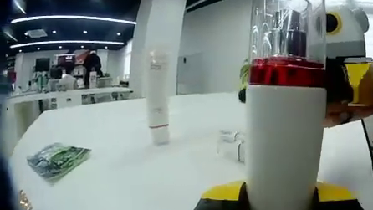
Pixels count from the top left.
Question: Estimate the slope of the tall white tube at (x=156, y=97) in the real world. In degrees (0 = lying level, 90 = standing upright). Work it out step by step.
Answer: Ends: lower (x=160, y=144); upper (x=158, y=50)
Axis, upper to lower (right, down, forward): x=0.03, y=0.99, z=0.12
Up: x=-0.03, y=-0.99, z=-0.14
Result: 89°

